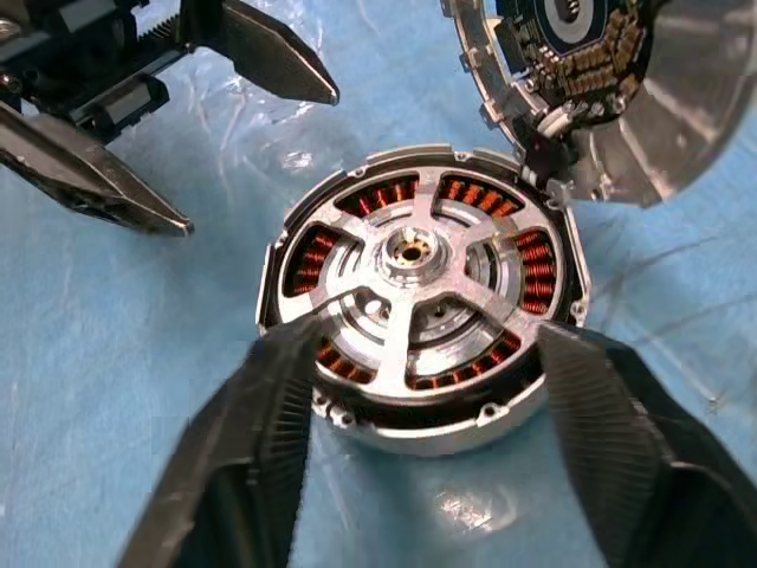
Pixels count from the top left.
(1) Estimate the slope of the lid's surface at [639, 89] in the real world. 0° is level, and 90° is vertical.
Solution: 83°.
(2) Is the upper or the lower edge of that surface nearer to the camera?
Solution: Upper.
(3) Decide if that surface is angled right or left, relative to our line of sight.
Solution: Left.
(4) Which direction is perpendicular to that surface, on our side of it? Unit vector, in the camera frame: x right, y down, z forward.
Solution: x=-0.90, y=0.39, z=-0.18
